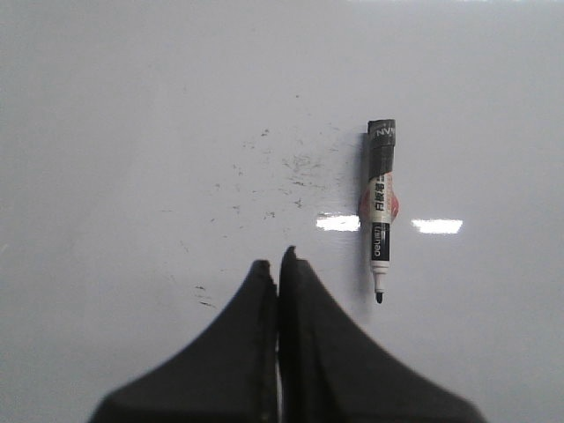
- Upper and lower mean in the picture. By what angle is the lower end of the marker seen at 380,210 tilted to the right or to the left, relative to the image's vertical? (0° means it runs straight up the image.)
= 1° to the left
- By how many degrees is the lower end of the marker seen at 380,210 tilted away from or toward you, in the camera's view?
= 6° toward me
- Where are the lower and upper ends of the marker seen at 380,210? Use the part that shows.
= 379,302 and 381,119
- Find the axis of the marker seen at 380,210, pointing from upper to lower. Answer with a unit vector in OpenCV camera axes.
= [-0.04, 1.00, -0.09]
